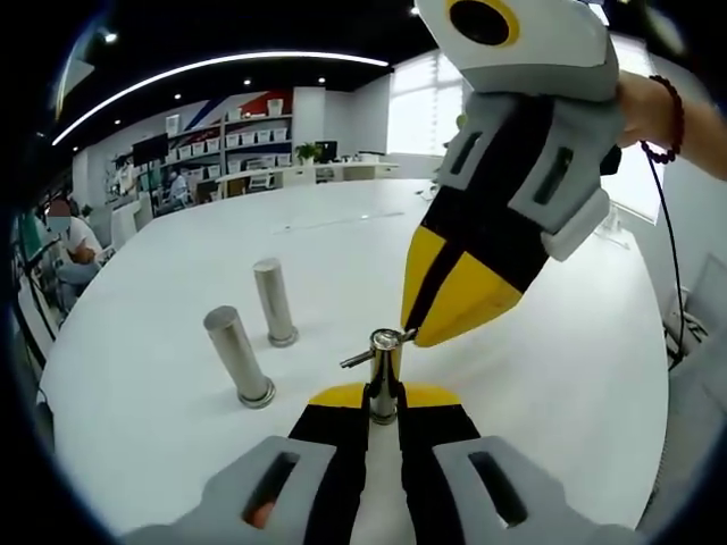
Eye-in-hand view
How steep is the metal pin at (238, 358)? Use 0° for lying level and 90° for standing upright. 89 deg
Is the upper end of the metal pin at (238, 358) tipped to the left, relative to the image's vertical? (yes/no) yes
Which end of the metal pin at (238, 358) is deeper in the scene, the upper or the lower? the lower end
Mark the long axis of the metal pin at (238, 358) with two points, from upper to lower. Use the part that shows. (217, 308) and (264, 406)
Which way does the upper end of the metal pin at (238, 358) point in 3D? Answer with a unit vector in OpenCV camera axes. x=0.00, y=-0.89, z=-0.46
